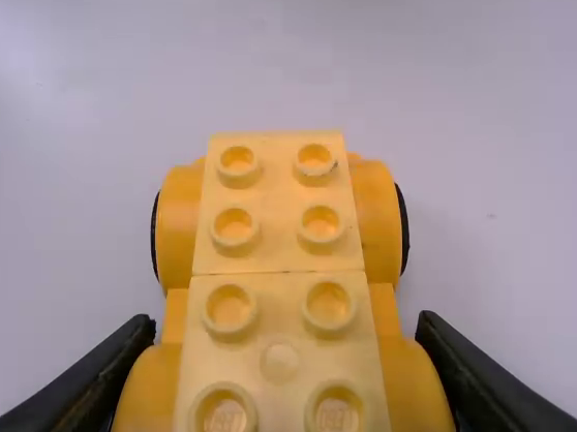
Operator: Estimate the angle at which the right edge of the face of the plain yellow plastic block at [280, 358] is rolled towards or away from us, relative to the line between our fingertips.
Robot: 0°
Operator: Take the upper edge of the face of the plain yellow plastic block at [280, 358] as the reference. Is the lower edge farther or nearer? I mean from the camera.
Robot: nearer
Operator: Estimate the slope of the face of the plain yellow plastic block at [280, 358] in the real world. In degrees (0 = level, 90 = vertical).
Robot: 2°
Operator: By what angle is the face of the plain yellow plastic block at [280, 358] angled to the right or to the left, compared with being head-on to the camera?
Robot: to the left by 1°
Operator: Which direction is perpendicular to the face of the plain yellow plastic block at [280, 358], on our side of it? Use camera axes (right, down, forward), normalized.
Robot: x=0.00, y=-0.54, z=-0.84
